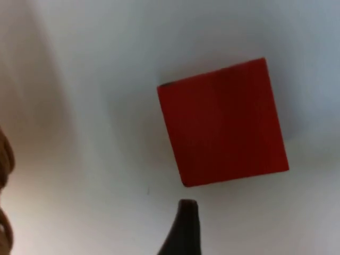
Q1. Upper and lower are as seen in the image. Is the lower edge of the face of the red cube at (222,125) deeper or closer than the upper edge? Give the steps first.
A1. Normal (right, down, forward): (-0.24, 0.16, -0.96)
Result: deeper

